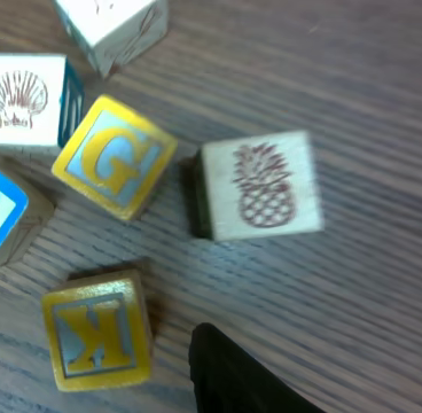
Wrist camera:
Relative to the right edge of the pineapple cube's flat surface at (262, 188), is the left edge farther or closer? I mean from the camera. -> Closer
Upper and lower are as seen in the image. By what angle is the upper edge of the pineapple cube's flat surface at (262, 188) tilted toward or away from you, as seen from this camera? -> Away from me by 5 degrees
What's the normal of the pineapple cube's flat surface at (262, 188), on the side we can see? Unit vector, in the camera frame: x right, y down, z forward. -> x=0.11, y=-0.05, z=-0.99
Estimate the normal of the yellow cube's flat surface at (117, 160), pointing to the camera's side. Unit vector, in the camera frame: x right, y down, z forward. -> x=0.13, y=-0.05, z=-0.99
